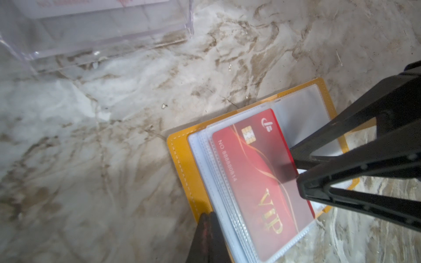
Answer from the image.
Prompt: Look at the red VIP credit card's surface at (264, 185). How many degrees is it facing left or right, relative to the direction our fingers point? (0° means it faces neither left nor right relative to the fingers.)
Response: right by 18 degrees

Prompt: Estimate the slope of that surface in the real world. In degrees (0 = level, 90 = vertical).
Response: 2 degrees

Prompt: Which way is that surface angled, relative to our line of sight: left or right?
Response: right

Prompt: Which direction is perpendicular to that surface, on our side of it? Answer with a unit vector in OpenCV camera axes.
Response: x=0.29, y=-0.17, z=-0.94

